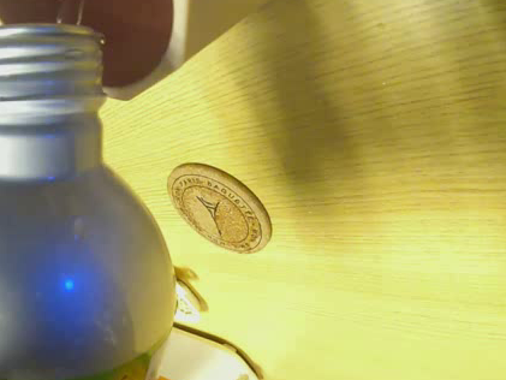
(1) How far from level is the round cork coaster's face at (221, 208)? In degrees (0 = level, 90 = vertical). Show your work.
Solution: Normal (right, down, forward): [-0.40, 0.66, -0.64]
Up: [-0.41, 0.62, -0.67]
Result: 3 deg.
